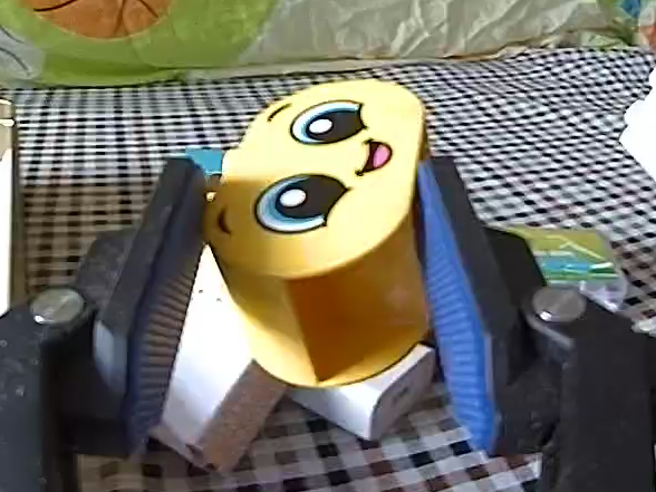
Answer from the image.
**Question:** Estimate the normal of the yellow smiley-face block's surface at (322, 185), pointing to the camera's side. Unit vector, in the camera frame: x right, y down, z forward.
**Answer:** (-0.19, -0.68, -0.70)

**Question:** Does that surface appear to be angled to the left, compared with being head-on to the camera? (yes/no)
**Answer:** yes

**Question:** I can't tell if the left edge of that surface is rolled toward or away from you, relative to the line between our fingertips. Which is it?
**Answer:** away

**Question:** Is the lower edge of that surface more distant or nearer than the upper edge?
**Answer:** nearer

